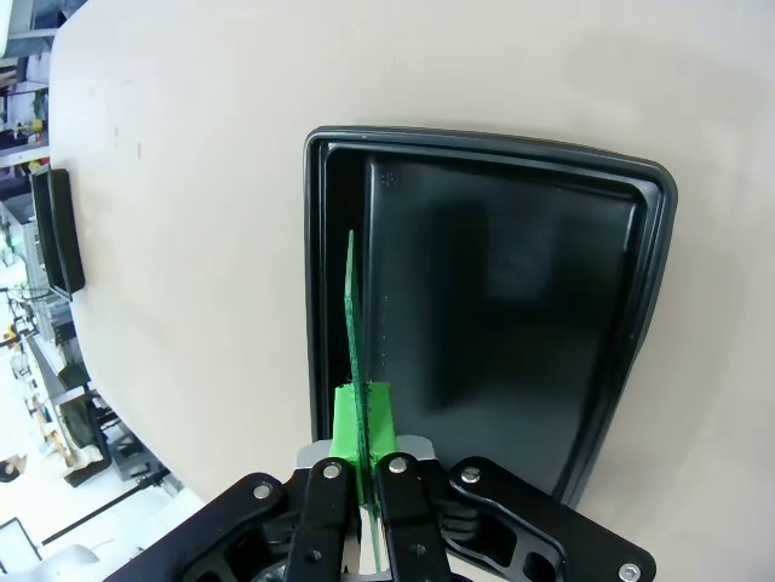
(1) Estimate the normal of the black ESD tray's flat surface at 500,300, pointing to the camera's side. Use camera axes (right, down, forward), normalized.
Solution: x=-0.57, y=0.27, z=-0.78
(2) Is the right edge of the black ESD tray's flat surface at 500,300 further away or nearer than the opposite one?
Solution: nearer
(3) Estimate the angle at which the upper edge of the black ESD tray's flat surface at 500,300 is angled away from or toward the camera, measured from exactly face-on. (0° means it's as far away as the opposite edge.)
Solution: 18° toward the camera
